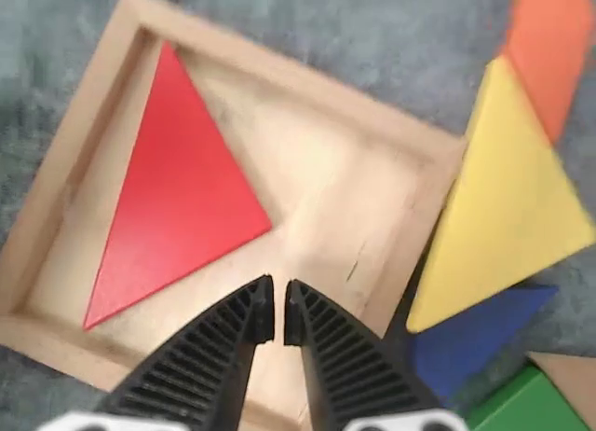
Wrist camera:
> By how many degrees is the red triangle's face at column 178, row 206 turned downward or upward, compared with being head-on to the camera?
3° up.
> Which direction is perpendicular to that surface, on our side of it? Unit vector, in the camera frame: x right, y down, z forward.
x=-0.01, y=-0.03, z=-1.00
